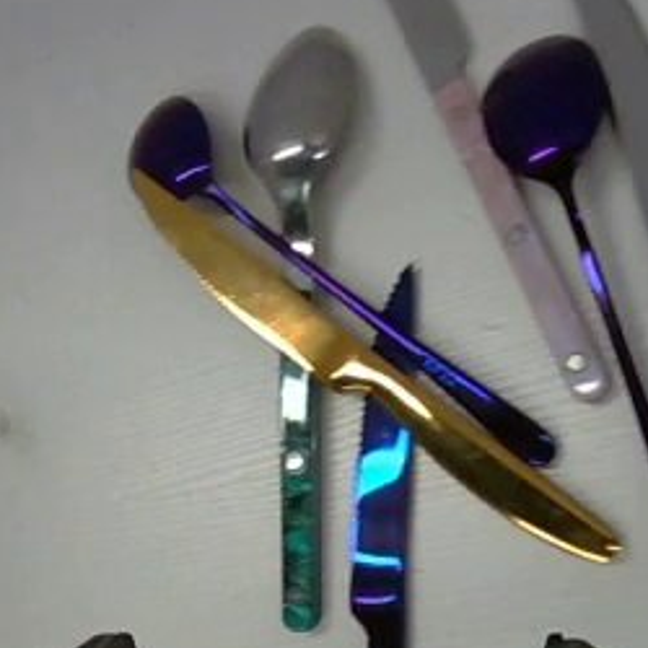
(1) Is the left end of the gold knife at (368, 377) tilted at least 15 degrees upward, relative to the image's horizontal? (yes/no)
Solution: yes
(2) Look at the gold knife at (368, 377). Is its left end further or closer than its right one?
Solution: further
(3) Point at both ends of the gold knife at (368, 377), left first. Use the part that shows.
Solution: (118, 187) and (610, 562)
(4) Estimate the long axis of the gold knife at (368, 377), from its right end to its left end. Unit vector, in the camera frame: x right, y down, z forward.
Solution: [-0.73, -0.54, 0.42]
